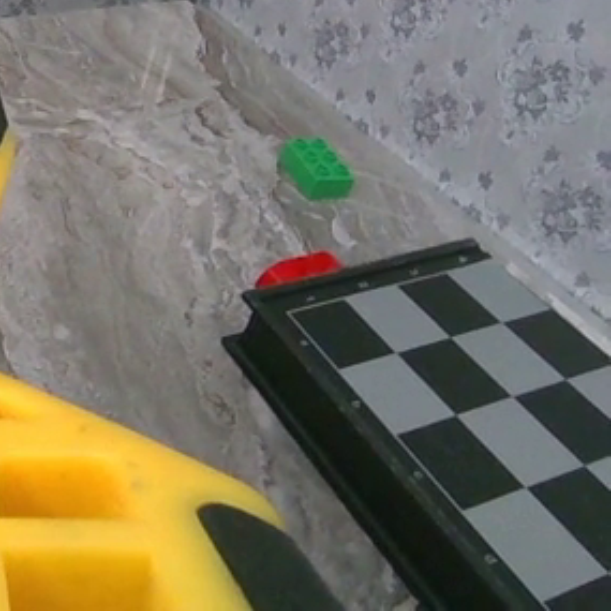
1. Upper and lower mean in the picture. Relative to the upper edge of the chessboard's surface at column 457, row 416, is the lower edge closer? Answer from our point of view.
yes
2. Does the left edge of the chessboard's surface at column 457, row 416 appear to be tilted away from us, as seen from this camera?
no
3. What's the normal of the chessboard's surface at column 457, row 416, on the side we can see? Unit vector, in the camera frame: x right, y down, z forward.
x=0.35, y=-0.68, z=-0.64
